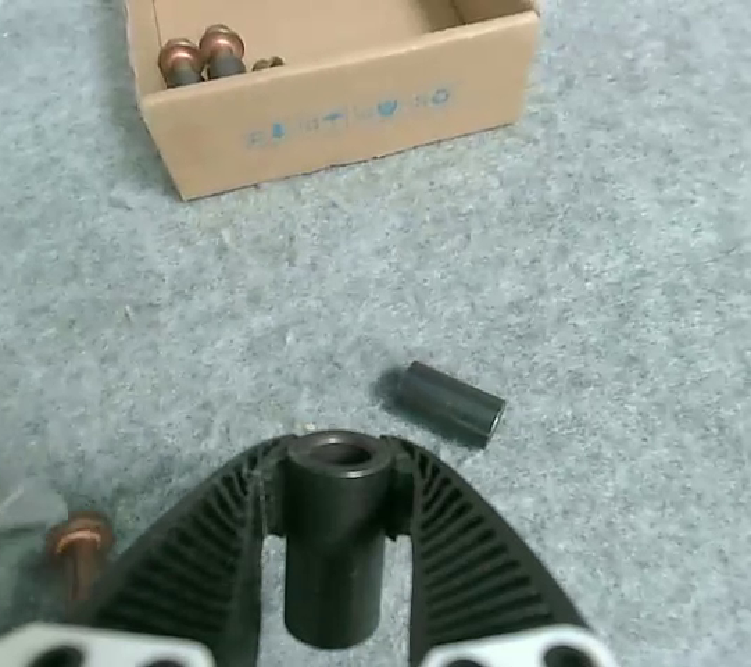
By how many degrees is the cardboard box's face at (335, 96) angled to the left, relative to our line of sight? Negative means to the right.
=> -17
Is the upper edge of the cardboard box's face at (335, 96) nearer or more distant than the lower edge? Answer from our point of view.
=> Nearer.
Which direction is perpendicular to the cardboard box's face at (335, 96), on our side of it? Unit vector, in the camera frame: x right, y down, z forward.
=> [0.27, 0.84, -0.48]
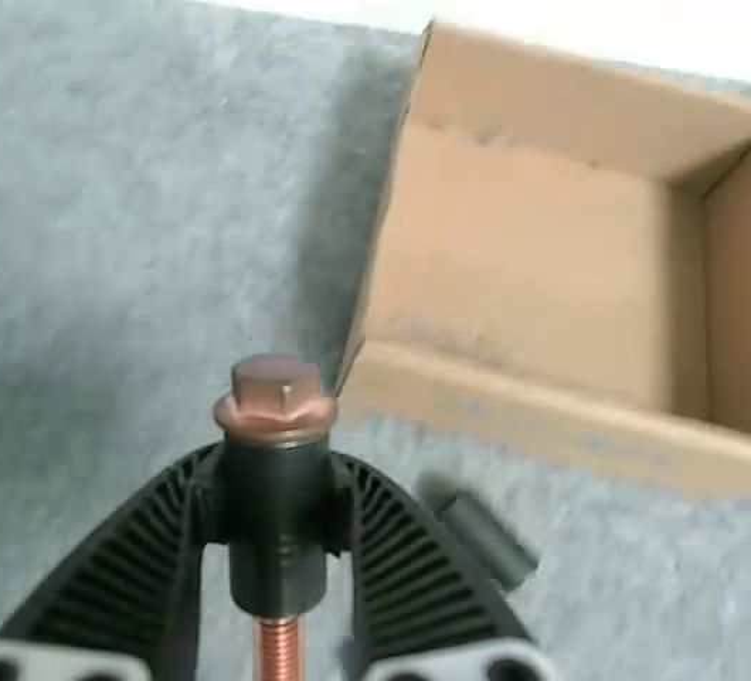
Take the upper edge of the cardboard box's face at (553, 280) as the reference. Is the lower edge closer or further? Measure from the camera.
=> Closer.
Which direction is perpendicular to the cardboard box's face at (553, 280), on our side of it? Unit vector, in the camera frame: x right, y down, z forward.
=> [0.18, -0.43, -0.88]
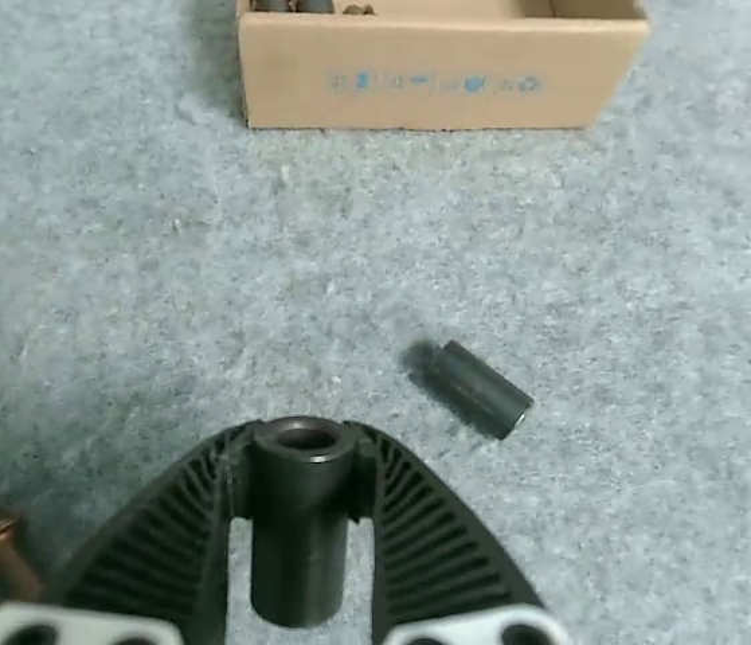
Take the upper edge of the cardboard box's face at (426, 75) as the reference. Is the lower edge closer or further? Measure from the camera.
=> Further.
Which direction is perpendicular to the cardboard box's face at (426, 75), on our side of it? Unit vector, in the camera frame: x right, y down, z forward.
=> [0.09, 0.90, -0.42]
